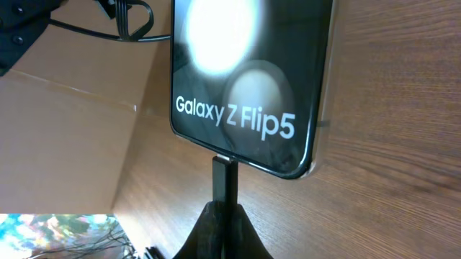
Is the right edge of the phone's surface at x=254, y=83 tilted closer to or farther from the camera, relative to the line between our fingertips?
Closer

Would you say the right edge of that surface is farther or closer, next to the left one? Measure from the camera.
Closer

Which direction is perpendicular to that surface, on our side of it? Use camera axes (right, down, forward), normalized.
(-0.67, 0.07, -0.74)

